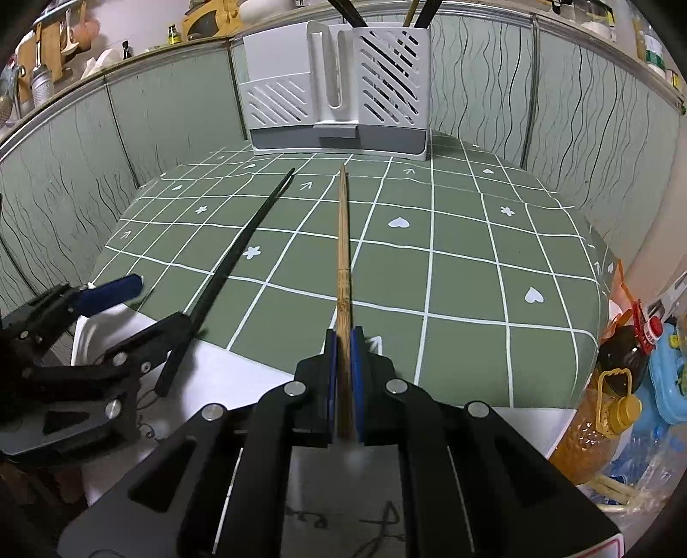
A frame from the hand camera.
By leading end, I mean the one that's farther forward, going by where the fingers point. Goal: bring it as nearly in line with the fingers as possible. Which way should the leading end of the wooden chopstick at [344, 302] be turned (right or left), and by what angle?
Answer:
0°.
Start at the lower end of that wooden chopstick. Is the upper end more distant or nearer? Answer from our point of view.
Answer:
More distant.
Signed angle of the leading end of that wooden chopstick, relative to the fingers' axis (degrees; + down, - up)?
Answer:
-31
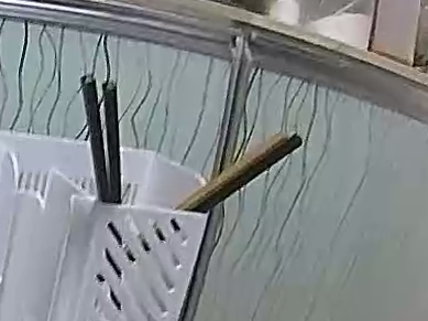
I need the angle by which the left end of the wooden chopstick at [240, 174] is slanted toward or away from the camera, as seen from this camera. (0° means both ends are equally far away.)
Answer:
13° away.
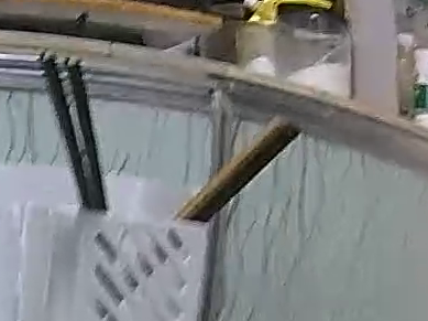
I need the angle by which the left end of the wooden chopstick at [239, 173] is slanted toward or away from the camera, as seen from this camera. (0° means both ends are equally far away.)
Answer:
6° away.
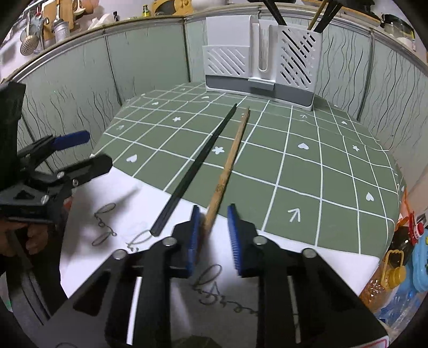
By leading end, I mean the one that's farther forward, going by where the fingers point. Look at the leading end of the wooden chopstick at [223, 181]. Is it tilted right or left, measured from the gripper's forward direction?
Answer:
Right.
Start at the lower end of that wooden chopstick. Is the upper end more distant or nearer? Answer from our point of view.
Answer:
More distant.
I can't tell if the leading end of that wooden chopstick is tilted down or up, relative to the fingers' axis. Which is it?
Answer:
Up.
